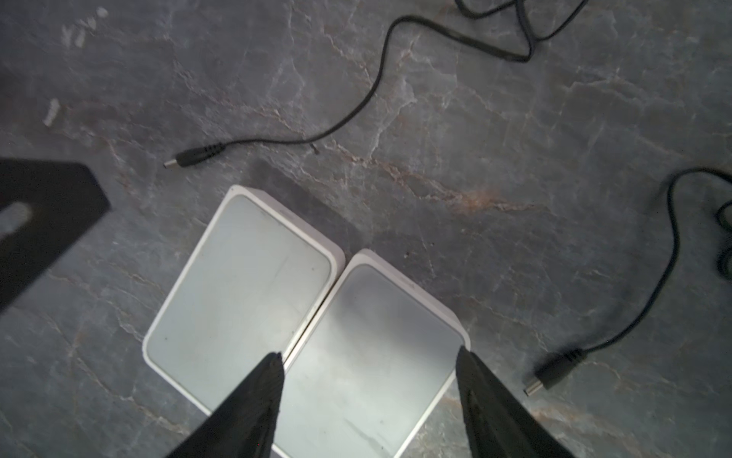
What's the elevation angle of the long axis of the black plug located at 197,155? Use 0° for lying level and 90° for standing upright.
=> 8°
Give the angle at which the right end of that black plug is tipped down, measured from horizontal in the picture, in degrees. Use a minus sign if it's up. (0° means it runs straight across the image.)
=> -19
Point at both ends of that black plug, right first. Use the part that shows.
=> 226,145 and 164,166
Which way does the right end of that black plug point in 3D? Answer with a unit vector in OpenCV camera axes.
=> x=0.95, y=-0.32, z=0.02
